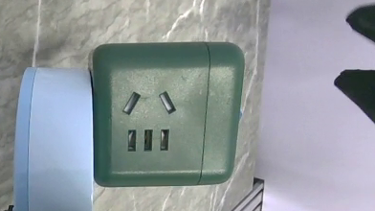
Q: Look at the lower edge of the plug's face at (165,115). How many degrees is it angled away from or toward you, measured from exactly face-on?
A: 3° away from me
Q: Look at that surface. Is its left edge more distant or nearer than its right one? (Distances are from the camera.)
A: Nearer
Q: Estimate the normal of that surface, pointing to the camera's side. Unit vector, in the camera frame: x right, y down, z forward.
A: (0.33, 0.03, -0.94)
